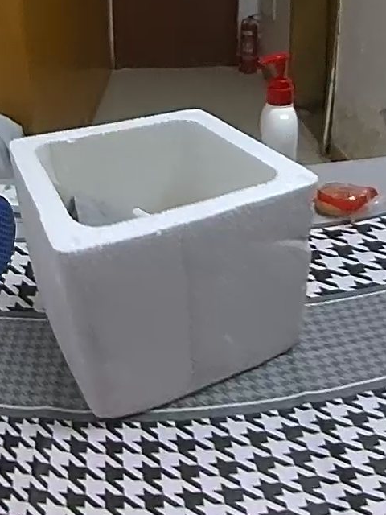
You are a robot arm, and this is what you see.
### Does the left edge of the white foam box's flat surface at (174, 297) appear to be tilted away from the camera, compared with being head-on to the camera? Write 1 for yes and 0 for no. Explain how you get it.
Normal (right, down, forward): (0.49, 0.50, -0.71)
Result: 0

